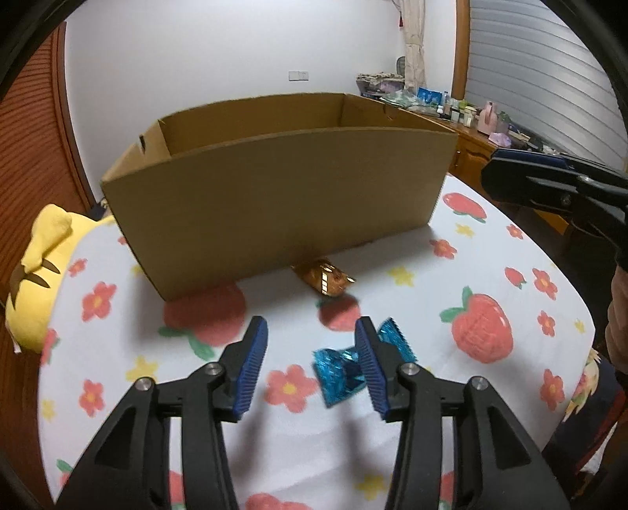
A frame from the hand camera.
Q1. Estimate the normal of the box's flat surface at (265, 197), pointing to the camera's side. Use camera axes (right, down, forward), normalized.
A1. [0.40, 0.68, -0.61]

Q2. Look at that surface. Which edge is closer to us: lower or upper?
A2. The upper edge

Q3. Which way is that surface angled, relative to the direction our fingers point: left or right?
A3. Right

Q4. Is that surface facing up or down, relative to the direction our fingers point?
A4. Down

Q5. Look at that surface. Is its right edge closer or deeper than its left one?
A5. Deeper

